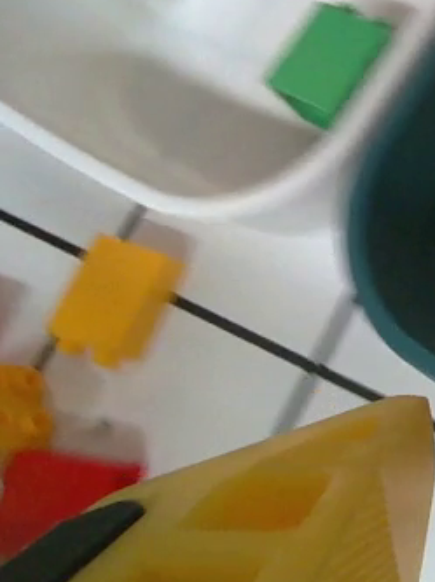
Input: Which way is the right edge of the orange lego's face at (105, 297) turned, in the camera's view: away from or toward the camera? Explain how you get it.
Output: Normal (right, down, forward): [-0.50, -0.23, -0.84]
Result: Toward
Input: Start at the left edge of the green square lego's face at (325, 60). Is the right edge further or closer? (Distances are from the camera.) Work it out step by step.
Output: Normal (right, down, forward): [-0.51, -0.21, -0.83]
Result: Closer
